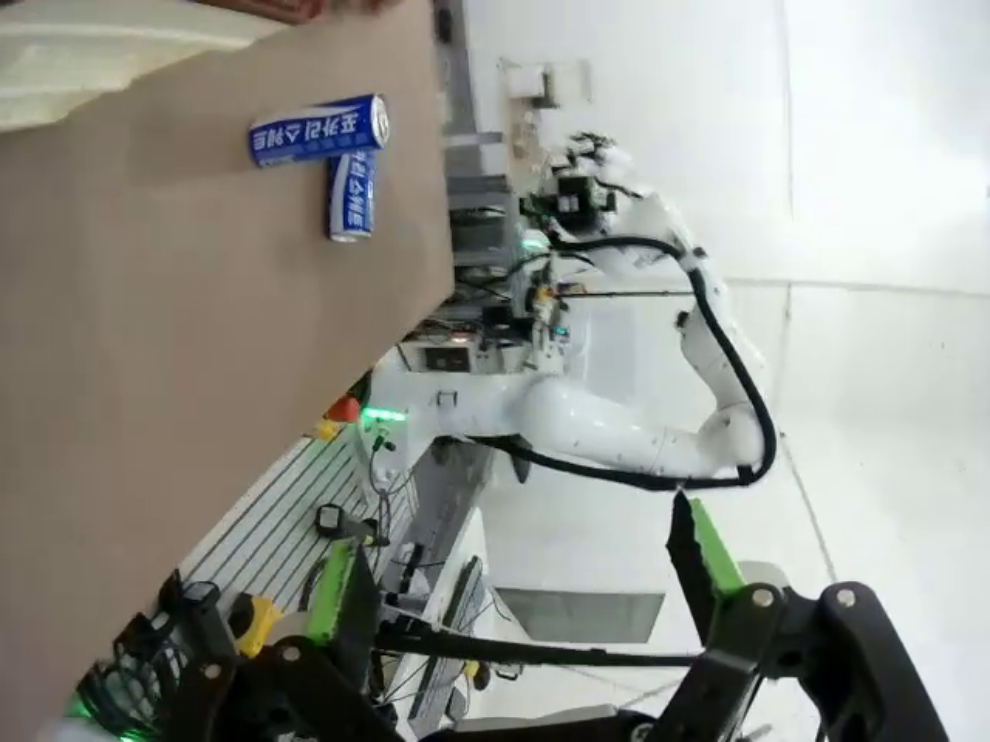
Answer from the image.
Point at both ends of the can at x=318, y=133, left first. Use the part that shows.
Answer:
x=249, y=147 and x=388, y=121
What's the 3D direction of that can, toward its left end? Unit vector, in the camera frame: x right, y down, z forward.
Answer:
(-0.98, 0.00, 0.20)
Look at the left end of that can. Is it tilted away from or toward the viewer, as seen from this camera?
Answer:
away
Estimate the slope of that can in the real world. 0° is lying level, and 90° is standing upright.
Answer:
88°
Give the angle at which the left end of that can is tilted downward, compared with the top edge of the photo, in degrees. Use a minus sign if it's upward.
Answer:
11
